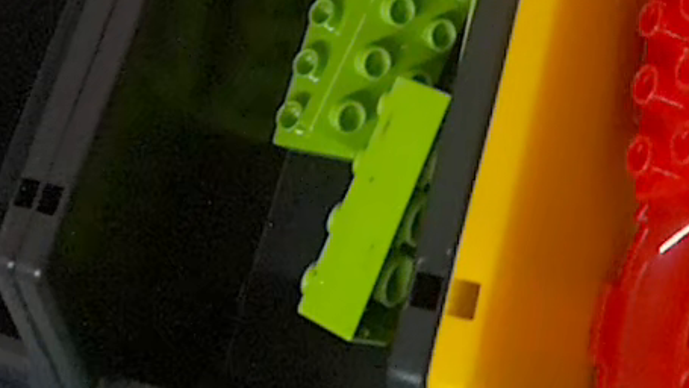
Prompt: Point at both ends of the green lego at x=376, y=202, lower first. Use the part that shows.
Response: x=322, y=329 and x=426, y=85

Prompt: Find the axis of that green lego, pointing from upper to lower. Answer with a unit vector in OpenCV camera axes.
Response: x=-0.40, y=0.92, z=0.05

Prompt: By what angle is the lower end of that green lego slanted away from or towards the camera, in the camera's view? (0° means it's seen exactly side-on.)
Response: Away by 3°.

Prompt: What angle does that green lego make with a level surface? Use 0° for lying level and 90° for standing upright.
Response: 1°.

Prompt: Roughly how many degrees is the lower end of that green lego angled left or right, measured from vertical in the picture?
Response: Left by 23°.

